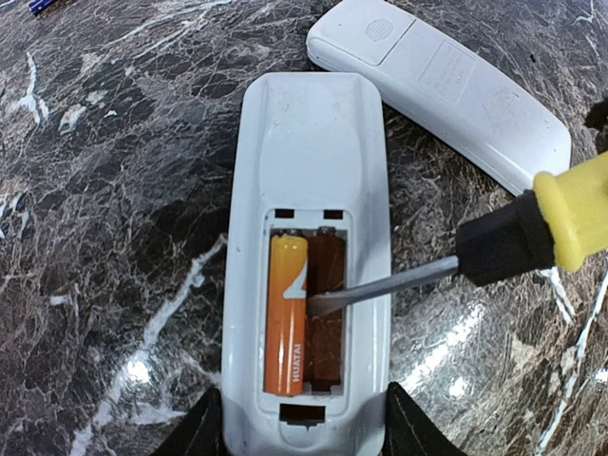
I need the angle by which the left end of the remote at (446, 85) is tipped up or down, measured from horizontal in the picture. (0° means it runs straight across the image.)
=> 35° up.
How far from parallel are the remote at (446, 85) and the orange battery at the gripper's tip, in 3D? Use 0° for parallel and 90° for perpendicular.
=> 56°.
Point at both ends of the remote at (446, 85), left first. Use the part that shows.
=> (319, 11) and (558, 180)
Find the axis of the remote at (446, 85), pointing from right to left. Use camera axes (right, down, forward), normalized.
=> (-0.81, -0.58, 0.08)
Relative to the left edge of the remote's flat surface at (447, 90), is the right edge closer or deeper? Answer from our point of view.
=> Deeper.
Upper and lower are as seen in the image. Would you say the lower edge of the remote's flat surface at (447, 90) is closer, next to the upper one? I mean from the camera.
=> Yep.
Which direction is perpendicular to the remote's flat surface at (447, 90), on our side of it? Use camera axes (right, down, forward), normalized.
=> (0.07, -0.25, -0.97)
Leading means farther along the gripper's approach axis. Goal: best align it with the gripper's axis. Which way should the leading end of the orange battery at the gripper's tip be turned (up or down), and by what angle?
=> Turn it 54° down.
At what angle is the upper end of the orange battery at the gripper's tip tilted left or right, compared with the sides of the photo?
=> 2° right.
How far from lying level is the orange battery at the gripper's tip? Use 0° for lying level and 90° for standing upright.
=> 3°.
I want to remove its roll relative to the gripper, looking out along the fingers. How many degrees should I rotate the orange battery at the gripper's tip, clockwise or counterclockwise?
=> Turn it 3° counterclockwise.
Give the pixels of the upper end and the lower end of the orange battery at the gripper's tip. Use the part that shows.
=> (288, 235) and (283, 395)
